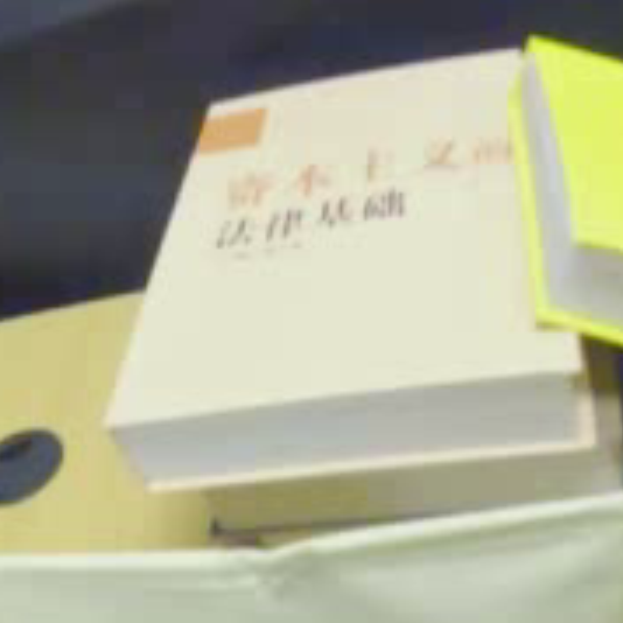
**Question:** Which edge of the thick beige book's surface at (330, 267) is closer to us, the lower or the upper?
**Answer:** Lower

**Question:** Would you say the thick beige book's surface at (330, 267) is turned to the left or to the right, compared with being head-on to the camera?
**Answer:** Left

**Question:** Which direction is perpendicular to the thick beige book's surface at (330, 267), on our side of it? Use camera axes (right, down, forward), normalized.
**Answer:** (-0.29, -0.77, -0.56)

